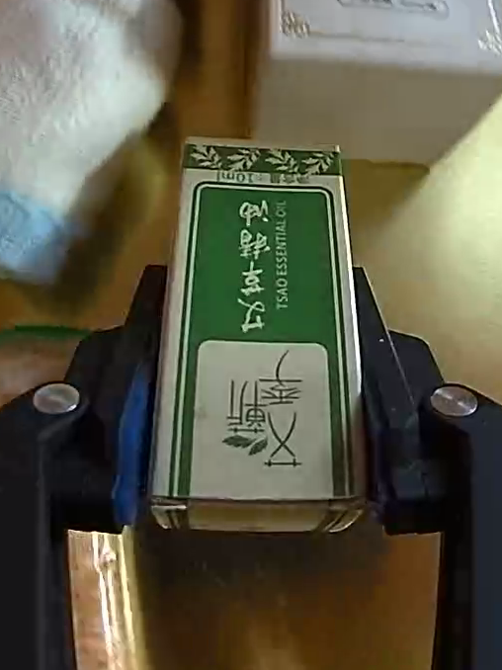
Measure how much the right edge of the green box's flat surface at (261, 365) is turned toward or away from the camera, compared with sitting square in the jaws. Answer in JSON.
{"direction": "none", "degrees": 0}
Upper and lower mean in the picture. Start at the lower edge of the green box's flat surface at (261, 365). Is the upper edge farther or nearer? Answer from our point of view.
Farther
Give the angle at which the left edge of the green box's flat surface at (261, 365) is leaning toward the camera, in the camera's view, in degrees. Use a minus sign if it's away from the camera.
2
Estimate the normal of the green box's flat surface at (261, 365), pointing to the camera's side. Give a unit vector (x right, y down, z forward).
[0.01, -0.36, -0.93]
